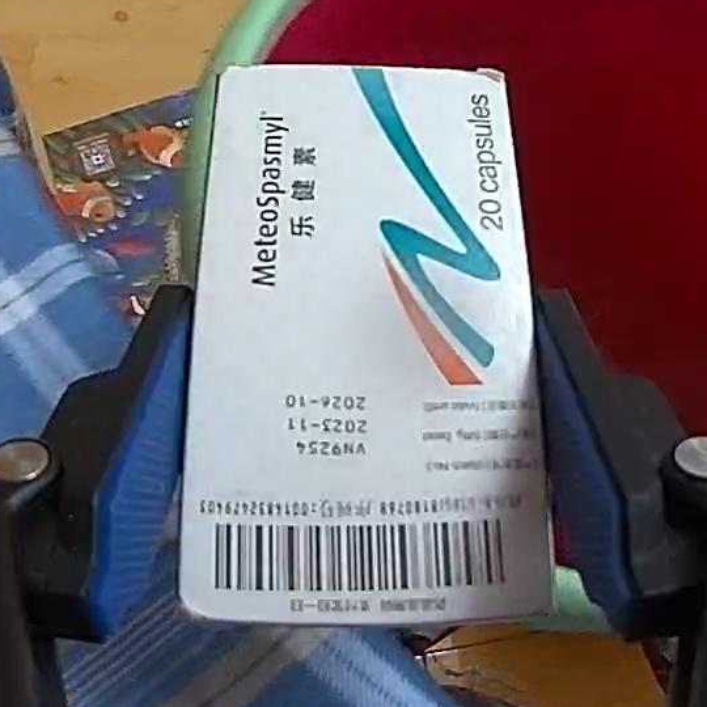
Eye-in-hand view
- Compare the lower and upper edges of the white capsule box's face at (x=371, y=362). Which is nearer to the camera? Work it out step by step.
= Normal (right, down, forward): (0.03, -0.30, -0.95)
Result: Lower
